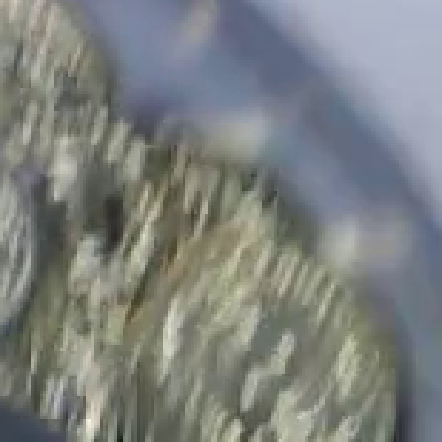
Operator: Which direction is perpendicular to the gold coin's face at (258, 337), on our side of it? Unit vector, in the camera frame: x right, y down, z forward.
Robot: (-0.02, -0.07, -1.00)
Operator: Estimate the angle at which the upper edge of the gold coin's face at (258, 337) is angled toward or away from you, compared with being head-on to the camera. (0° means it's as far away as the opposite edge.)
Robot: 0°
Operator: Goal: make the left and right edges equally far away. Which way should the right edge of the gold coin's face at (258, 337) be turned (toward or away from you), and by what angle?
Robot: 0°
